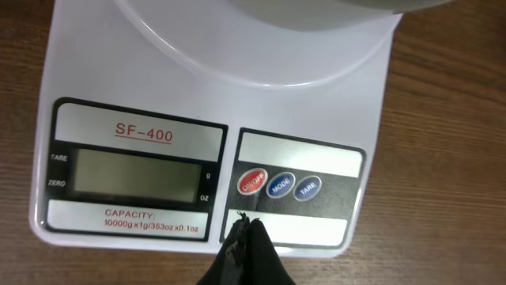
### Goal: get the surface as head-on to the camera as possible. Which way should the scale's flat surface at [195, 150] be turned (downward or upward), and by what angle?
Turn it 9° upward

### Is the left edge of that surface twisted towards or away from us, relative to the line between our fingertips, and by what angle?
13° towards us

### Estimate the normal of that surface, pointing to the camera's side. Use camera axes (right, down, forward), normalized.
[0.23, 0.13, -0.97]

